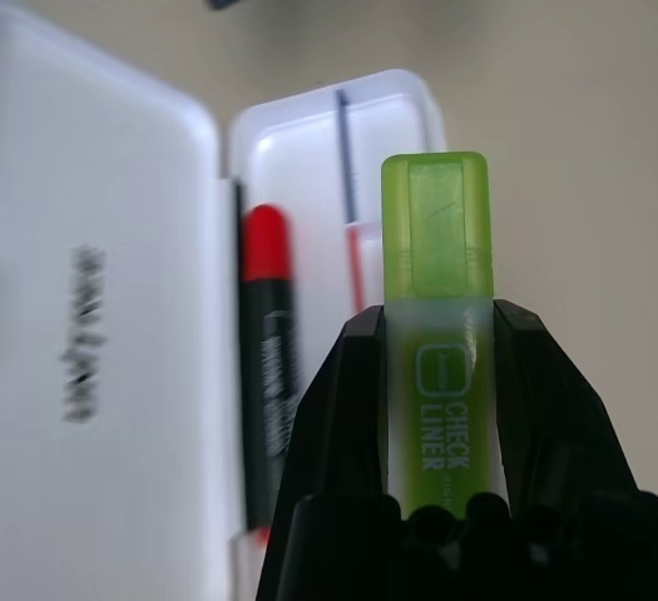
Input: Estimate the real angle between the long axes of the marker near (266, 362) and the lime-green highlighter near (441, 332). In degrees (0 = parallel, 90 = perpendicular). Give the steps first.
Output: Ends: upper (266, 205); lower (266, 528)
Axis, lower to upper (right, down, forward): x=-0.03, y=-0.95, z=0.30
Other ends: upper (442, 153); lower (439, 517)
Other axis, lower to upper: x=0.03, y=-1.00, z=0.09
Result: 13 degrees
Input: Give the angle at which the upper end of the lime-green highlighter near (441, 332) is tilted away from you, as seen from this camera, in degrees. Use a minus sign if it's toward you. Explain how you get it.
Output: Ends: upper (442, 153); lower (439, 517)
Axis, lower to upper (right, down, forward): x=0.03, y=-1.00, z=0.09
Result: 2
